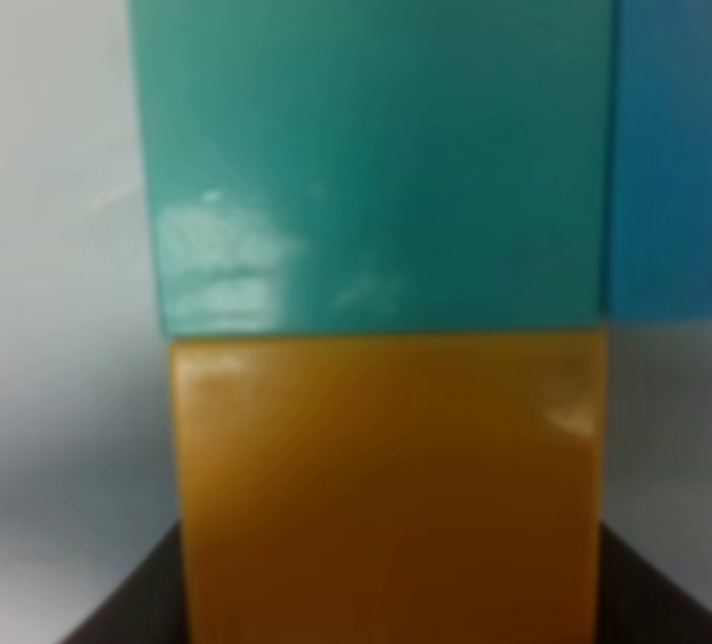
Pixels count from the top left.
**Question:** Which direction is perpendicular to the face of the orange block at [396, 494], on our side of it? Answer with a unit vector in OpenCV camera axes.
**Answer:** (0.00, 0.20, -0.98)

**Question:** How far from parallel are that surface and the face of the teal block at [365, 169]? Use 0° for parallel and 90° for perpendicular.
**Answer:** 2 degrees.

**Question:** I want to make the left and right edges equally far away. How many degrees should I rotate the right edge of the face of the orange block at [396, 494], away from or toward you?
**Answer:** Turn it 3 degrees toward me.

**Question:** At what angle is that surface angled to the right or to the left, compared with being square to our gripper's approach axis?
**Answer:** 3 degrees left.

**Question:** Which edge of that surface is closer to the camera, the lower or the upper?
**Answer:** Upper.

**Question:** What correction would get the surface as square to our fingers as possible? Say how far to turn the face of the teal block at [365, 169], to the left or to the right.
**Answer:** Turn it 4 degrees right.

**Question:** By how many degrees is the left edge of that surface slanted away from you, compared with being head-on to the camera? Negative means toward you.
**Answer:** 0

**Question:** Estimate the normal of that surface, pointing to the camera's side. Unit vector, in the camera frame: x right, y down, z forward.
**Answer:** (-0.02, 0.21, -0.98)

